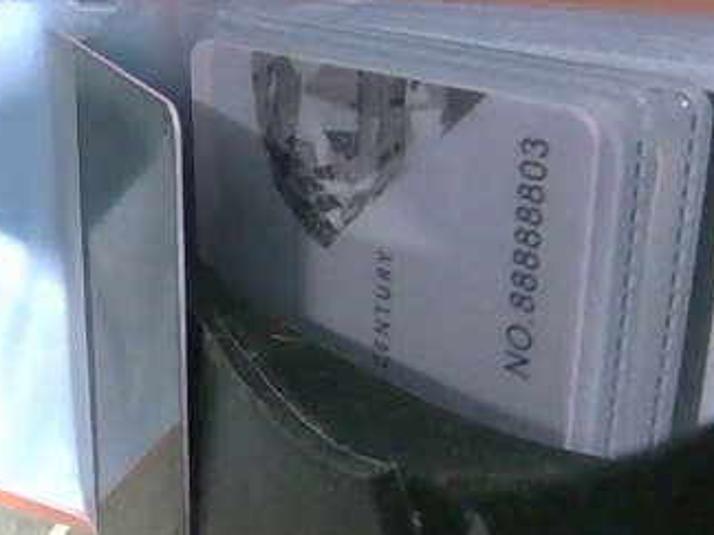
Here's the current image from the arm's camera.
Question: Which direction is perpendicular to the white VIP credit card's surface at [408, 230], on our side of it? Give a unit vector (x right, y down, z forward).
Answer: [-0.57, 0.29, -0.77]

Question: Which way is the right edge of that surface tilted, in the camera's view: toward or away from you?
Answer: Toward me

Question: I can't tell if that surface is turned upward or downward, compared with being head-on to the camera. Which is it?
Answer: Downward

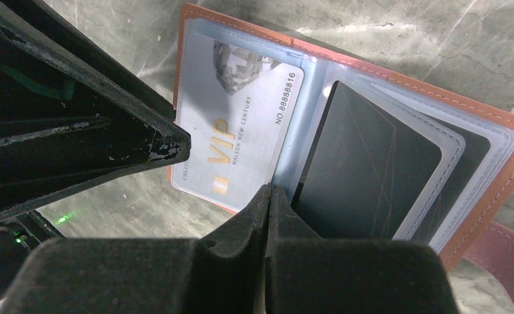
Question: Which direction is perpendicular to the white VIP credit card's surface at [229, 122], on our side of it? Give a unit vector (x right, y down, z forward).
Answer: [-0.40, 0.37, -0.83]

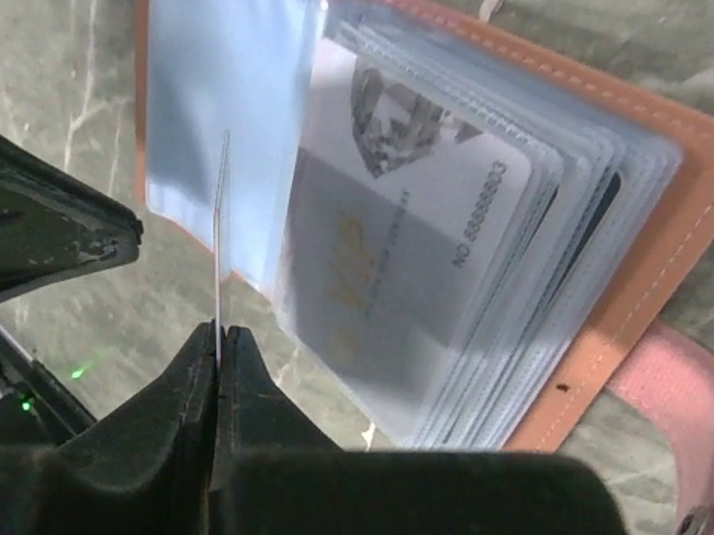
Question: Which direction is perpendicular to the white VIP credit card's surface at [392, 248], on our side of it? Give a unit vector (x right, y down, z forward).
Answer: [-0.68, 0.38, -0.63]

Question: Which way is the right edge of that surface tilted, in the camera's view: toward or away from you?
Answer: Toward me

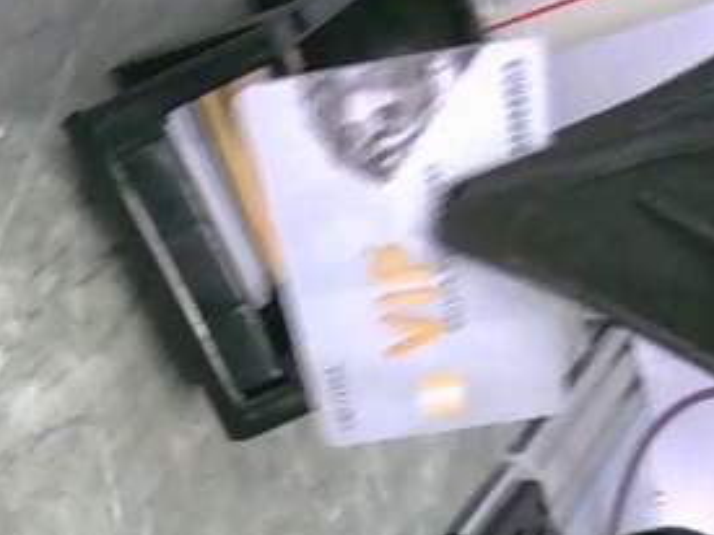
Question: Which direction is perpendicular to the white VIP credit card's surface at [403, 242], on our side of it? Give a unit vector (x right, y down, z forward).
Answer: [0.00, 0.40, -0.92]

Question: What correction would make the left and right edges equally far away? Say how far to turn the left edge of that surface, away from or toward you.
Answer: Turn it away from me by 2°

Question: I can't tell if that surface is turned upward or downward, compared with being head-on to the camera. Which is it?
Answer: Downward

